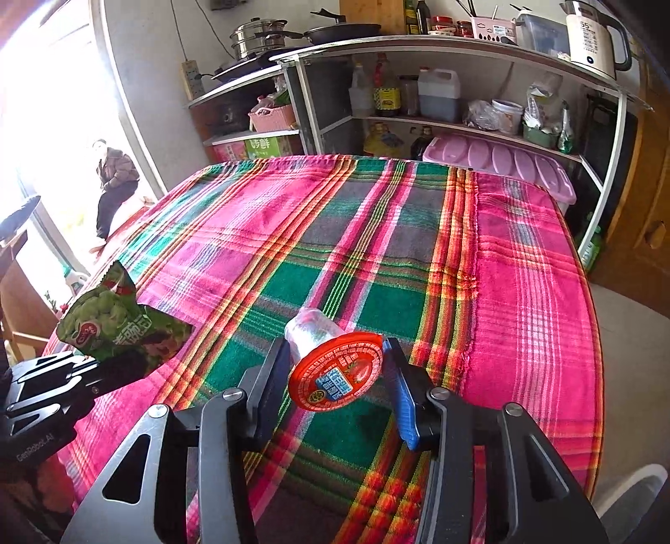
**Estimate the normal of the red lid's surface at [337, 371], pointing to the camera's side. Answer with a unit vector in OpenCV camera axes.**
(0.38, 0.39, -0.84)

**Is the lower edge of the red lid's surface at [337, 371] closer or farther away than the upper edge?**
farther away

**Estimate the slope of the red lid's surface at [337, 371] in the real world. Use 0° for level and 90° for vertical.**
74°

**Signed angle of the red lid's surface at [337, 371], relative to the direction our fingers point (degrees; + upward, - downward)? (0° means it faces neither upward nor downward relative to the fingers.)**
-12

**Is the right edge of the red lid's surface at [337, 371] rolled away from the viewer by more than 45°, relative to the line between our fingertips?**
no

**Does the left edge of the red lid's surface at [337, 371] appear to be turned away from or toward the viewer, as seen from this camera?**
toward the viewer

